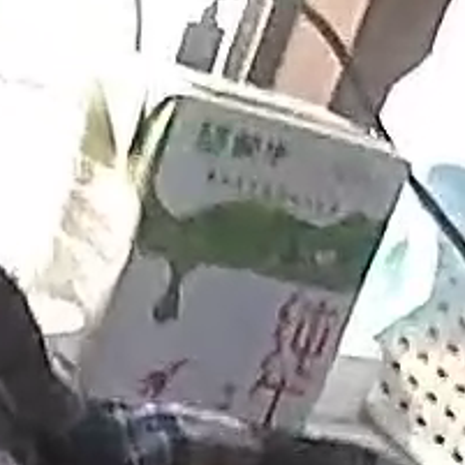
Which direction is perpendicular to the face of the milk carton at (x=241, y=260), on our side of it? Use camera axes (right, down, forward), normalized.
x=0.45, y=0.31, z=-0.83
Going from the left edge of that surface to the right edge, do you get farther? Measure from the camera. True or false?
true
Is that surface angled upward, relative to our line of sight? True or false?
false
